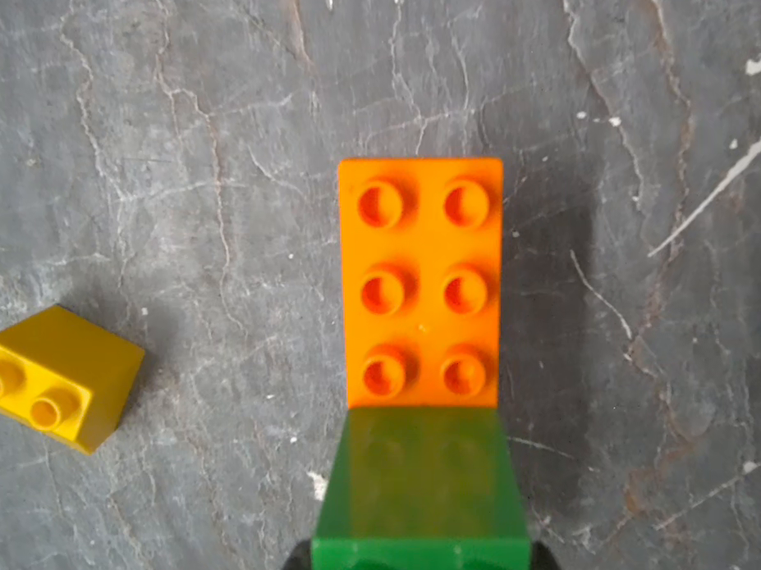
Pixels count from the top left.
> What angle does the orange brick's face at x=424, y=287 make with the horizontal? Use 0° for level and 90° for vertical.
3°.
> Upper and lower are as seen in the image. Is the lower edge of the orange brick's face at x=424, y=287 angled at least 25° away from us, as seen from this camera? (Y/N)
N
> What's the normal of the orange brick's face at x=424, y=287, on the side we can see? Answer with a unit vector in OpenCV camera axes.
(-0.09, 0.24, -0.97)
